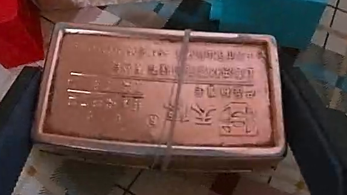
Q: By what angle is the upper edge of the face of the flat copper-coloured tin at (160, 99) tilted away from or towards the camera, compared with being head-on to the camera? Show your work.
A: Normal (right, down, forward): [0.04, -0.38, -0.92]
Result: 22° away from the camera
